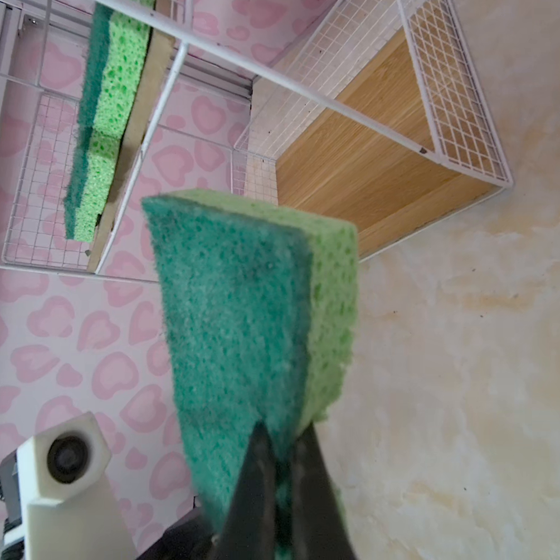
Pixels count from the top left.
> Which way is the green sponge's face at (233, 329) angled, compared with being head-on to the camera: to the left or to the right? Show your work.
Normal (right, down, forward): (-0.71, 0.25, -0.66)
Result: Left
